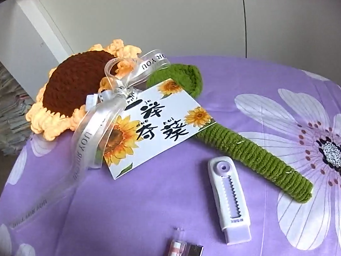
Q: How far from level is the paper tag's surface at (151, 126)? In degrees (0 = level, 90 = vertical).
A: 7°
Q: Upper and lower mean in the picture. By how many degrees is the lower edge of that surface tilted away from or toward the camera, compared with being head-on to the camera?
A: 39° toward the camera
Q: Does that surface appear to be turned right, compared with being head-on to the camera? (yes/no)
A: No
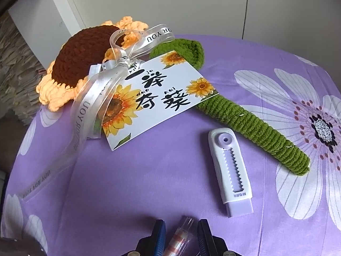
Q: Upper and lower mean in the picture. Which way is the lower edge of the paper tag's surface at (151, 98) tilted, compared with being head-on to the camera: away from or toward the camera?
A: Toward the camera
